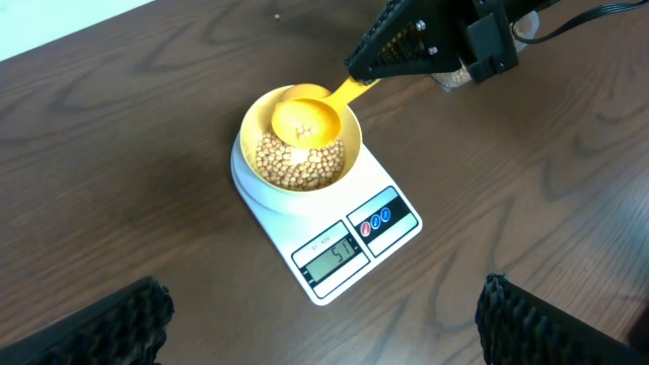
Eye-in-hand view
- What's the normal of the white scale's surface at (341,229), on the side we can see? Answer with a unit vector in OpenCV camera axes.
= x=0.16, y=-0.30, z=-0.94
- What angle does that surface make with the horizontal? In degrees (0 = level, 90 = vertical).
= 6 deg
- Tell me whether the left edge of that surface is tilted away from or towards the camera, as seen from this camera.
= Towards
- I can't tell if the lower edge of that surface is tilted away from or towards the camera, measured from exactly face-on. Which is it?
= Towards
